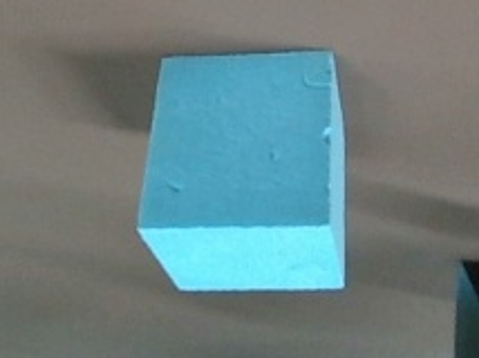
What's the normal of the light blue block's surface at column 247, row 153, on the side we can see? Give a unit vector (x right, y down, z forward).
(-0.15, -0.40, -0.90)
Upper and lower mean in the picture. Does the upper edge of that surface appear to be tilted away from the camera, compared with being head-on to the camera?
Yes
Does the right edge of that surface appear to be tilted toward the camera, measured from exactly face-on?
Yes
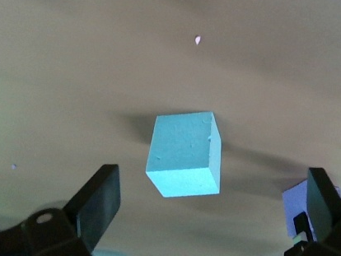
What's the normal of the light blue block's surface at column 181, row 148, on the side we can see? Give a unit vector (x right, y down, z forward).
(-0.26, -0.54, -0.80)
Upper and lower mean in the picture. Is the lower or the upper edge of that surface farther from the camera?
Upper
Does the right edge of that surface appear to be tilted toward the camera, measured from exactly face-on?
Yes
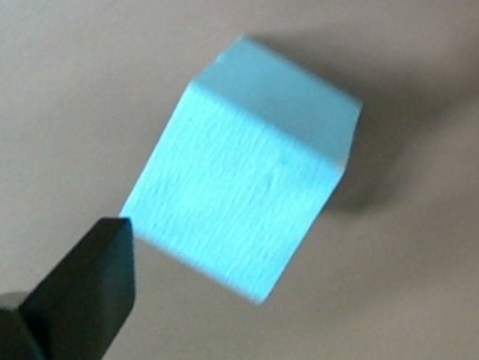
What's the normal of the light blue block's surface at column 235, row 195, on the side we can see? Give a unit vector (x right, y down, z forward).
(-0.25, 0.43, -0.87)
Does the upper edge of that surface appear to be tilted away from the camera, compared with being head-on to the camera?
No
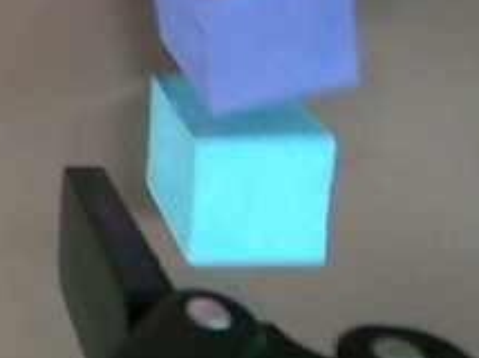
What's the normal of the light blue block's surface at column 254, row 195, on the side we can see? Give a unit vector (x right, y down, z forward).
(0.31, 0.58, -0.75)
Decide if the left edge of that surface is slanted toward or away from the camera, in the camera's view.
Toward
